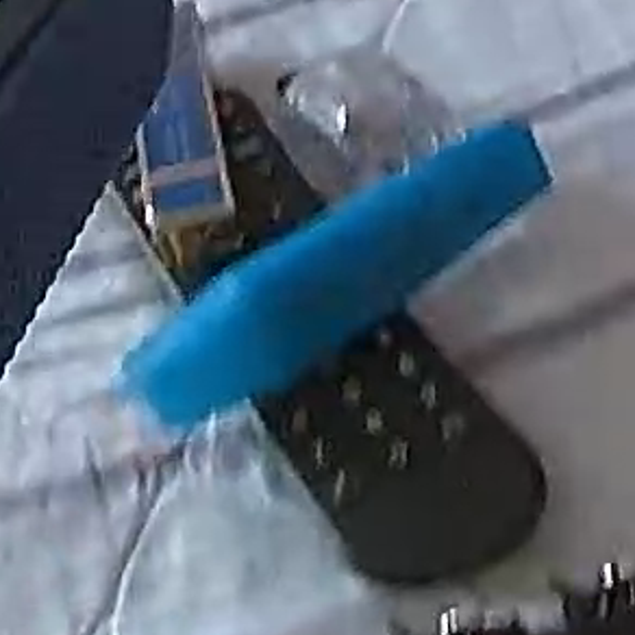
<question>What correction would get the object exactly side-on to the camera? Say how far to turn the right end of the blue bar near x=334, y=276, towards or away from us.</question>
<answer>Turn it 12 degrees towards us.</answer>
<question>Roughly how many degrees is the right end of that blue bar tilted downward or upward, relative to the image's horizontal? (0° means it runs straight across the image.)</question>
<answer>35 degrees upward.</answer>
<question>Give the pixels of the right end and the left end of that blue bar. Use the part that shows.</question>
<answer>x=532, y=132 and x=133, y=411</answer>
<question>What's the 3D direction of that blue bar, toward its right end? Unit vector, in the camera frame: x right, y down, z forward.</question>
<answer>[0.79, -0.59, 0.17]</answer>
